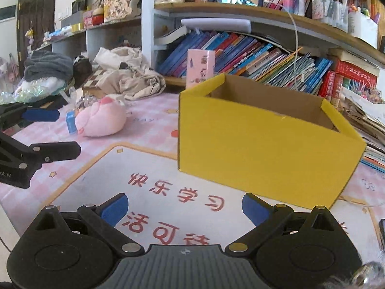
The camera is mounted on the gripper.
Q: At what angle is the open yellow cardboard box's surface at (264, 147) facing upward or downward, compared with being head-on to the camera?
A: 30 degrees down
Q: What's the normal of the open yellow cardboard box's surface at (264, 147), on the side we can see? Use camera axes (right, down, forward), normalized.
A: (-0.39, 0.48, -0.79)
